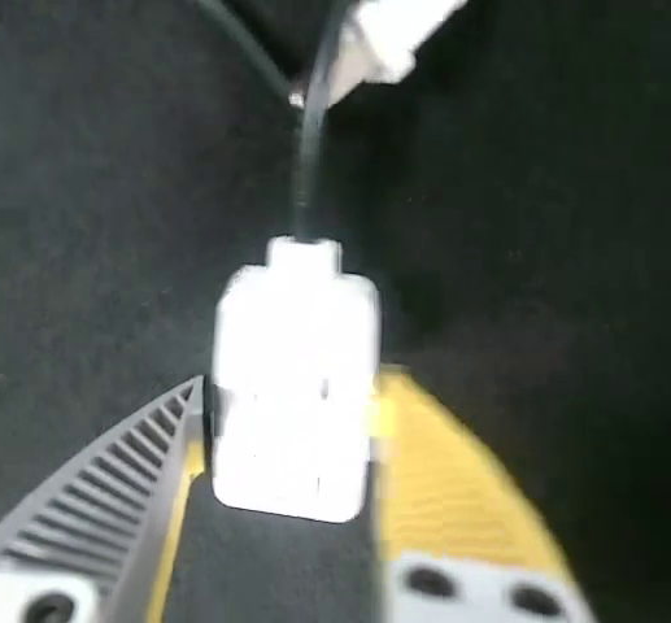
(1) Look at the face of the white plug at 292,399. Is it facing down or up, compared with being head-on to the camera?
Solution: down
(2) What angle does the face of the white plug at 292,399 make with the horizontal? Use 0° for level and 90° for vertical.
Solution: 6 degrees
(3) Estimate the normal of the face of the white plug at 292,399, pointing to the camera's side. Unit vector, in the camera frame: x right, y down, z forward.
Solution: [0.05, 0.17, -0.98]
